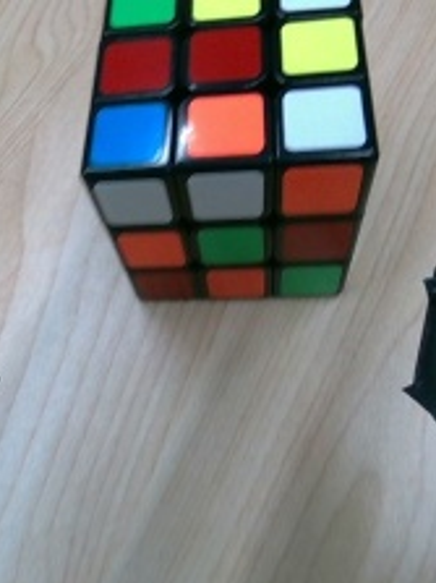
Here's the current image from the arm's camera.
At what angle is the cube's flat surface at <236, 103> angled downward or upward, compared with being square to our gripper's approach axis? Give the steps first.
Normal (right, down, forward): [-0.06, -0.39, -0.92]
Fingers: [-0.09, -0.26, 0.96]
Result: up by 39 degrees

